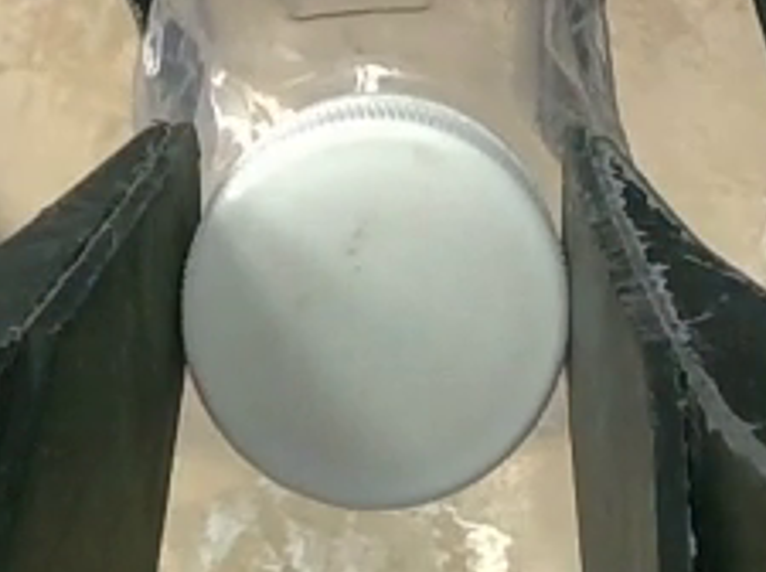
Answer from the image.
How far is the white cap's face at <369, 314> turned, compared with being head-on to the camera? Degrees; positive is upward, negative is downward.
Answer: -15
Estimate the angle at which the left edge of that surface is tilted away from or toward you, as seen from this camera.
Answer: 4 deg away from me.
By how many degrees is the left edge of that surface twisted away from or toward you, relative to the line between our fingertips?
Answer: 1 deg away from me.
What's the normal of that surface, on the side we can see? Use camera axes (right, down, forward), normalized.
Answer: x=-0.05, y=0.24, z=-0.97
